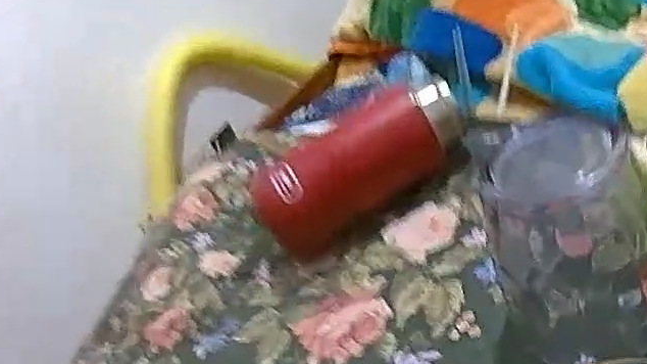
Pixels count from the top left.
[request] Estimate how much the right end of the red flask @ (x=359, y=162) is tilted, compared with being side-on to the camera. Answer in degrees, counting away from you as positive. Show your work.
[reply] Ends: right (x=454, y=97); left (x=268, y=233)
Axis, left to right (right, down, forward): (0.81, -0.59, -0.01)
Result: 3
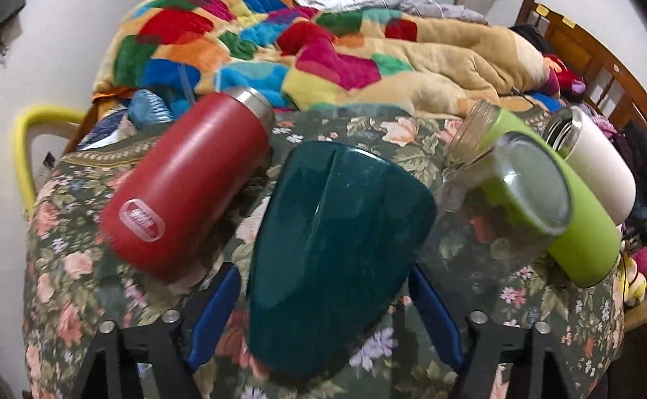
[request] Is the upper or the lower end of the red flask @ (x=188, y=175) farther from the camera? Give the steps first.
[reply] Ends: upper (x=261, y=95); lower (x=129, y=264)
Axis, lower to upper (right, down, forward): (0.41, -0.78, 0.47)
Result: upper
